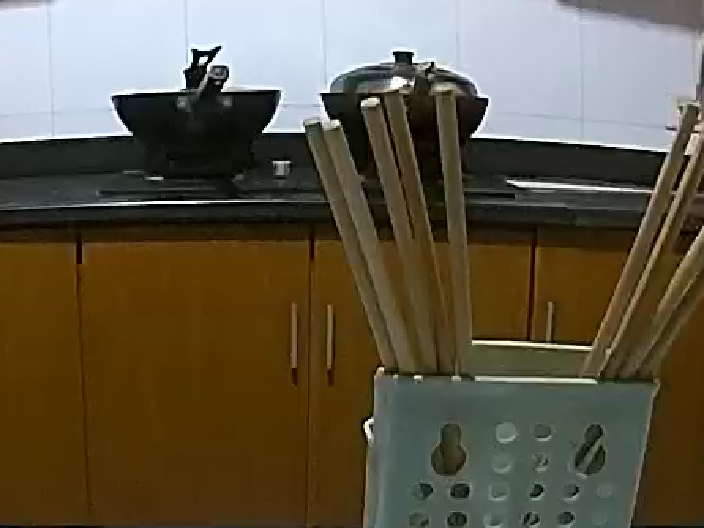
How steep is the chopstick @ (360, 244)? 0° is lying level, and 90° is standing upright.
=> 61 degrees
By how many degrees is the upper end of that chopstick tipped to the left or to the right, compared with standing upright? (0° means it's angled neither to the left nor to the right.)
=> left by 17 degrees
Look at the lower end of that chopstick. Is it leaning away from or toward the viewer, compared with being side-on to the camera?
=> away
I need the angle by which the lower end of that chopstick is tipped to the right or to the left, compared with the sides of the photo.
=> right by 17 degrees
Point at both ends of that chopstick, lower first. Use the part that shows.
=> (398, 372) and (320, 117)
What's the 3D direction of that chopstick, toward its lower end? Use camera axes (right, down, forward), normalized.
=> x=0.25, y=0.83, z=0.50
